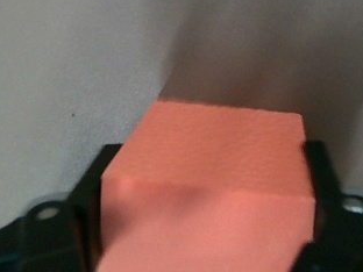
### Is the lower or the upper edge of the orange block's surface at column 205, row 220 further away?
lower

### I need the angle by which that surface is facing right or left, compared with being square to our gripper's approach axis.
3 degrees left

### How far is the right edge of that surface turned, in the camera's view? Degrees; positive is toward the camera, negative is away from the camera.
8

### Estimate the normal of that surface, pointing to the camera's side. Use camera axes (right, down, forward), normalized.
(-0.17, 0.38, -0.91)

